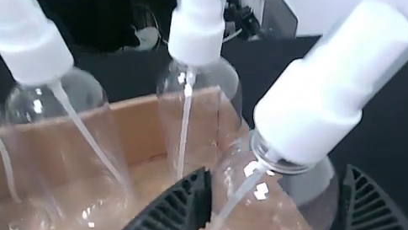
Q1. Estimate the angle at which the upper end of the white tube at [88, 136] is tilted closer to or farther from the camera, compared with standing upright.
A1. closer by 4 degrees

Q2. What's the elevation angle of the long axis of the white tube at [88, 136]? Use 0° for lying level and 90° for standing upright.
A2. 80 degrees

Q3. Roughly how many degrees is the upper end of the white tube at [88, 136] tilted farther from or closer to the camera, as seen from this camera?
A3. closer by 49 degrees

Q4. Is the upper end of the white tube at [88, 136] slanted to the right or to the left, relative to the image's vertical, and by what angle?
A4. left by 35 degrees

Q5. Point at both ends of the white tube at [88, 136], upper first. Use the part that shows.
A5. [51, 83] and [124, 186]

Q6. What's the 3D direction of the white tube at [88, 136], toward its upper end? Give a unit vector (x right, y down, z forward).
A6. (-0.16, -0.61, -0.78)

